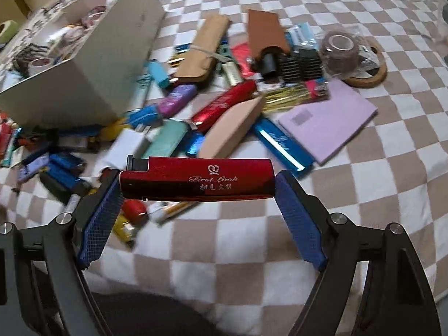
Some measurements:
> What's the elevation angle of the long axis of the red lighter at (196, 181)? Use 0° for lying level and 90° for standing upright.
19 degrees
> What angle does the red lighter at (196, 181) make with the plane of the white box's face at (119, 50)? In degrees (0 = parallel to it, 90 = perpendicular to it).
70 degrees
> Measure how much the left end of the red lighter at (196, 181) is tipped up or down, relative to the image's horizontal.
1 degree up
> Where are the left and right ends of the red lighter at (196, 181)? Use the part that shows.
(117, 178) and (275, 179)
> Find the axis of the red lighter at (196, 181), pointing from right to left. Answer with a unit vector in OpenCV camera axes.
(-0.99, 0.00, -0.14)
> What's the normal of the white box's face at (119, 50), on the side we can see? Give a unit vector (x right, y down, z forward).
(0.98, -0.06, -0.20)
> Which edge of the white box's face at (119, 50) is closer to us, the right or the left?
left
